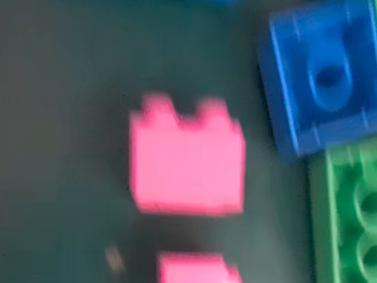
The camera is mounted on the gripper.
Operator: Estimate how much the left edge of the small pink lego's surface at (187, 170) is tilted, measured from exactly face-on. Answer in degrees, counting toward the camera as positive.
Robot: 4
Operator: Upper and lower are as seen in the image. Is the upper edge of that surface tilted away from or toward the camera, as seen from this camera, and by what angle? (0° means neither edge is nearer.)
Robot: 8 degrees toward.
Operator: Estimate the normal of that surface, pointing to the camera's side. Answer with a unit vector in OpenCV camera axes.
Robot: (0.08, 0.08, -0.99)
